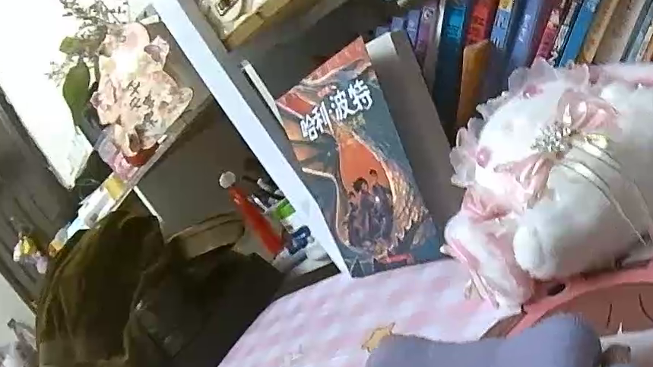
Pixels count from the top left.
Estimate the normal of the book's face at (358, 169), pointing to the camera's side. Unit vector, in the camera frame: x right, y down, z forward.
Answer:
[-0.75, 0.35, -0.55]
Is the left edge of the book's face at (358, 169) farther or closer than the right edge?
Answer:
farther
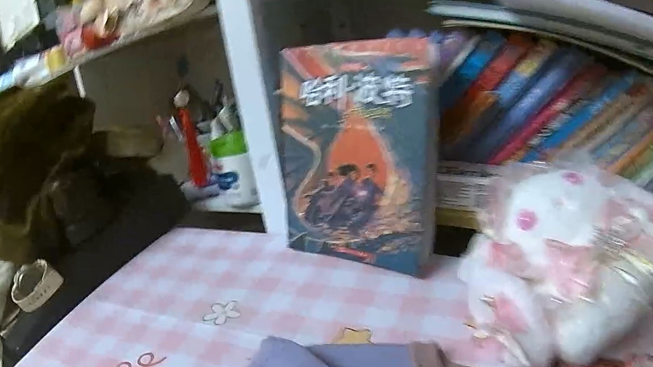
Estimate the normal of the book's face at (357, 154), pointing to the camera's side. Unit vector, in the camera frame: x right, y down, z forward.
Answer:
[-0.57, 0.15, -0.81]
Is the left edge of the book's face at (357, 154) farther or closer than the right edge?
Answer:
farther
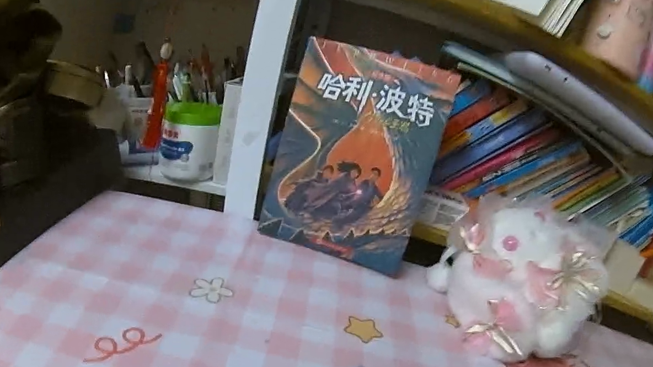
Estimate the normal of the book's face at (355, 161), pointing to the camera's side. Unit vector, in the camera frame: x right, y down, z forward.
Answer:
[-0.22, 0.05, -0.98]
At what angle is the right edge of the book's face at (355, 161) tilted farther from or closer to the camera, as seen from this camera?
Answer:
9° closer
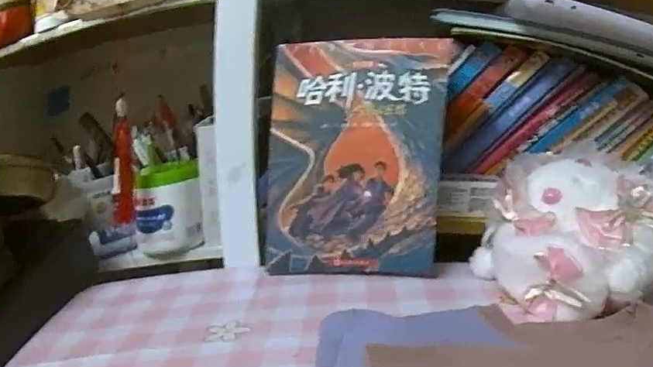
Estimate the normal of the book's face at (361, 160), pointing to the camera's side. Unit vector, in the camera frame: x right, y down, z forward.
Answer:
[-0.27, -0.03, -0.96]
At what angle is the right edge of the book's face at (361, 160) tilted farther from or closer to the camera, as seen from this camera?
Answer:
12° closer
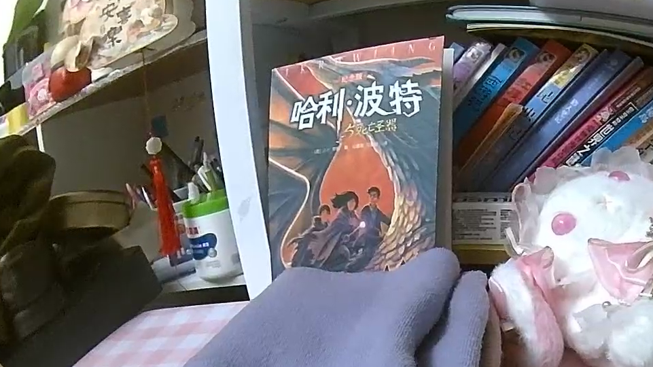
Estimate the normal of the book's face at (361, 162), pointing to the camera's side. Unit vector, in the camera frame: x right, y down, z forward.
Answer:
[-0.58, -0.02, -0.82]
